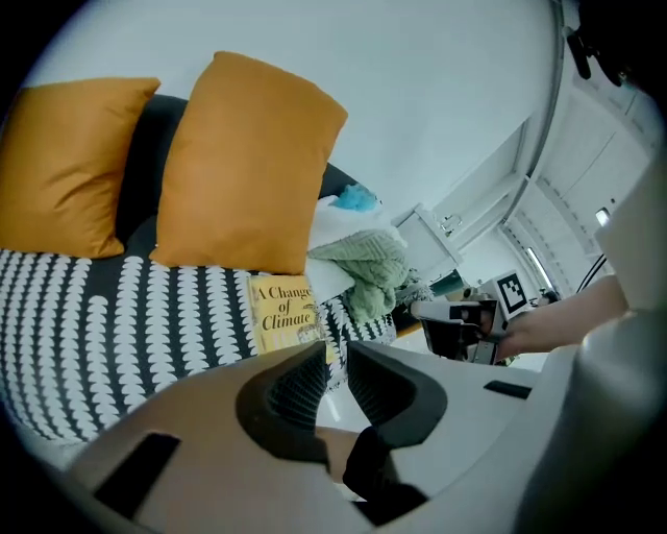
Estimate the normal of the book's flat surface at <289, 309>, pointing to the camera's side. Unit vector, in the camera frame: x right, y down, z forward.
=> [0.57, -0.54, -0.61]
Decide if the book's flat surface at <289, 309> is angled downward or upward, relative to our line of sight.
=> Up
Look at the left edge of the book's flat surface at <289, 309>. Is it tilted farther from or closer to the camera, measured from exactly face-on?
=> Closer
